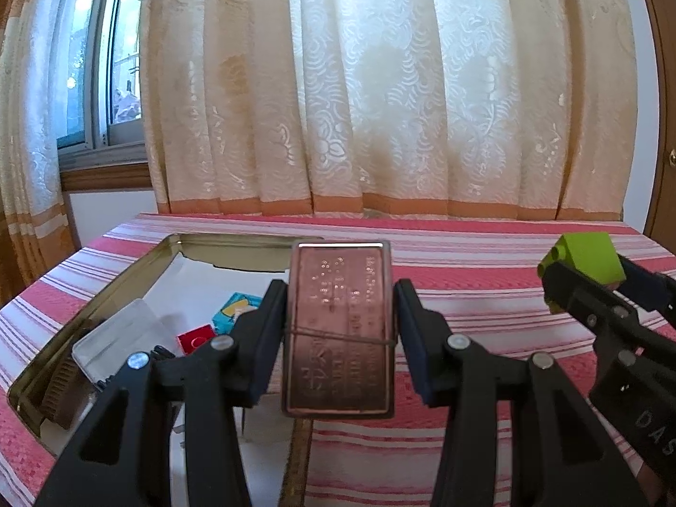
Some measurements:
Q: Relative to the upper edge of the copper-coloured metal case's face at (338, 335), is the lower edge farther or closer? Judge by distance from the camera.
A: Closer
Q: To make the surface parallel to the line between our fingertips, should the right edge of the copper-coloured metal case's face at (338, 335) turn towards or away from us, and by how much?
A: Turn it away from us by 1°
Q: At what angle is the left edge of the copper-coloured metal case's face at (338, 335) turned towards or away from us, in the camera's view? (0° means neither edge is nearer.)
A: Away by 1°
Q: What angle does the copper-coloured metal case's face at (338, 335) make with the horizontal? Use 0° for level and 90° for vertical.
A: 38°
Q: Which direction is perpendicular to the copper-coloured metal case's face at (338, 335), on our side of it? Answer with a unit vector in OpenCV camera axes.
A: x=-0.02, y=-0.42, z=-0.91
